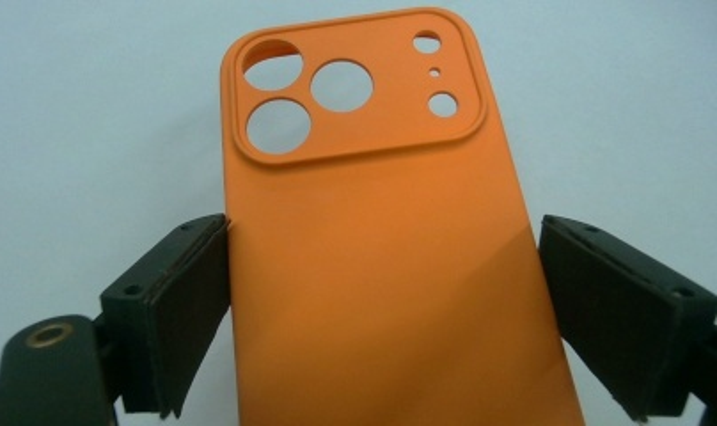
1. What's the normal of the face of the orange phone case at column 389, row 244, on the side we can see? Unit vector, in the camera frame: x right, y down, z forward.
x=0.02, y=-0.25, z=-0.97
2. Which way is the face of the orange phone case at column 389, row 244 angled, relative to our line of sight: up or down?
up
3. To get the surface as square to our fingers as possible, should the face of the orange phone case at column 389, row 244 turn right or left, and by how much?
turn it 2 degrees right
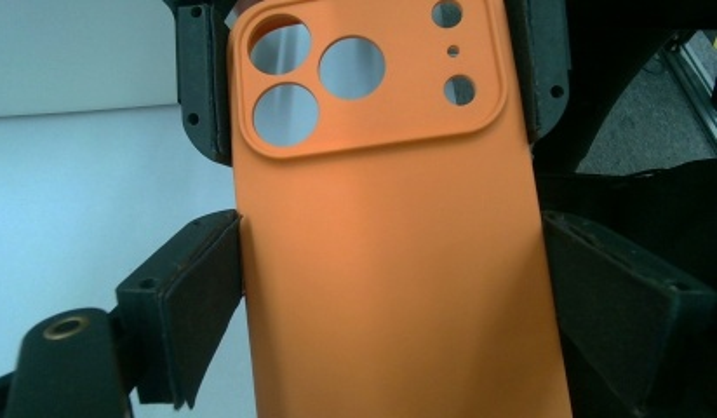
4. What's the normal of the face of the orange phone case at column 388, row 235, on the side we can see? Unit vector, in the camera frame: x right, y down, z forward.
x=-0.03, y=-0.09, z=-1.00
